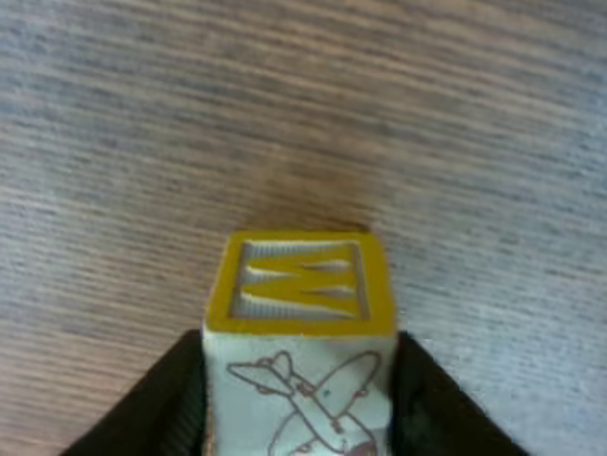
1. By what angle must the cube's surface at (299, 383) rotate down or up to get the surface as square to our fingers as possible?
turn it 11° down
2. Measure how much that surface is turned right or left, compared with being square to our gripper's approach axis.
2° right
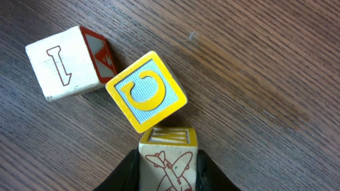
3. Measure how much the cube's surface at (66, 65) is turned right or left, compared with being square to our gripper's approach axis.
4° left
